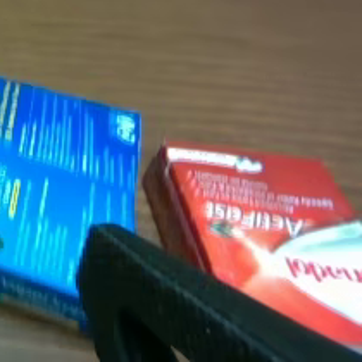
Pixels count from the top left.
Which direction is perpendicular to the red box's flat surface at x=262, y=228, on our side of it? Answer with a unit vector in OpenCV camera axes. (0.36, -0.62, -0.70)
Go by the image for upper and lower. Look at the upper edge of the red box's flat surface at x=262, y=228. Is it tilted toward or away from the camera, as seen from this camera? away from the camera
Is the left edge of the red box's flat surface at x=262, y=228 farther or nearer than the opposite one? nearer
